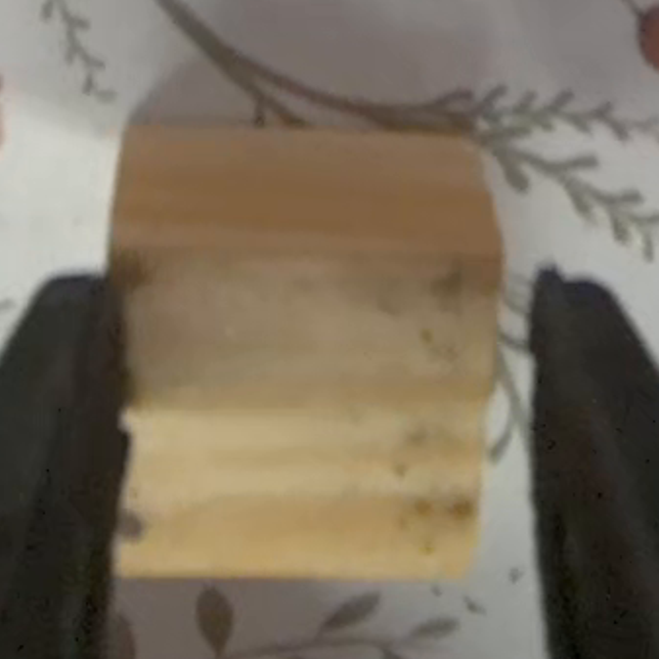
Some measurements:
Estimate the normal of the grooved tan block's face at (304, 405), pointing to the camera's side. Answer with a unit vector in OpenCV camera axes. (0.06, 0.69, -0.72)
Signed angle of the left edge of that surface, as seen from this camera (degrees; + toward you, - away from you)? 4
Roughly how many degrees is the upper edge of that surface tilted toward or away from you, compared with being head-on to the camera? toward by 46°
